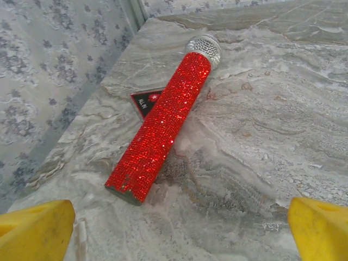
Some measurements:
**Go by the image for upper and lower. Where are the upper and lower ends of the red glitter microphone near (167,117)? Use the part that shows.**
(212,35) and (123,198)

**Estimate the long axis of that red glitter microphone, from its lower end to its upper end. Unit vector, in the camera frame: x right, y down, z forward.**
(0.40, -0.80, 0.45)

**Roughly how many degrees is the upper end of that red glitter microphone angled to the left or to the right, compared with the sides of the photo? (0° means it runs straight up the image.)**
29 deg right.

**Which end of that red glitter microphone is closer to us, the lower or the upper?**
Lower.

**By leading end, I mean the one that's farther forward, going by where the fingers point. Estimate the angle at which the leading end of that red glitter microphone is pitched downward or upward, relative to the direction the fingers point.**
34 deg up.

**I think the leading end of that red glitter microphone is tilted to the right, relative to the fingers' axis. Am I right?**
Yep.

